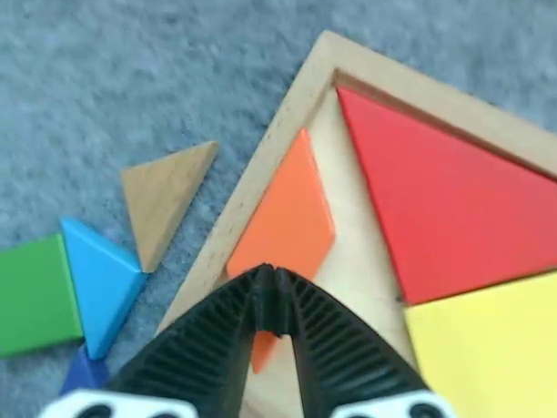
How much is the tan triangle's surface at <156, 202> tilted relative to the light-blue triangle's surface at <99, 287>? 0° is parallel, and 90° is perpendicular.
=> 1 degree
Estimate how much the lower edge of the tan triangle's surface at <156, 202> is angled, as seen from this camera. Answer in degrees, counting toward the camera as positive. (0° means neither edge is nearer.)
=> 2
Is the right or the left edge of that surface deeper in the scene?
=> Left
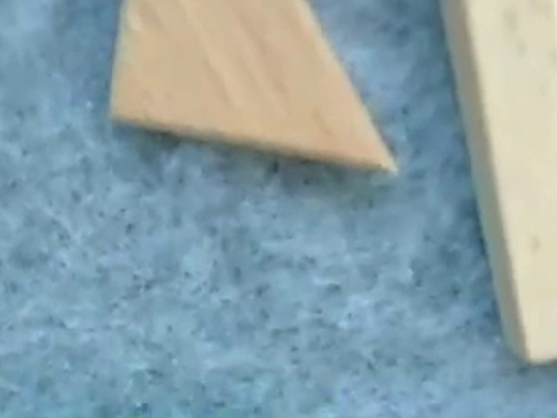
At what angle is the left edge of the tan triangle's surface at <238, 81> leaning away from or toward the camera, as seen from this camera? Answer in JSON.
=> {"direction": "toward", "degrees": 3}
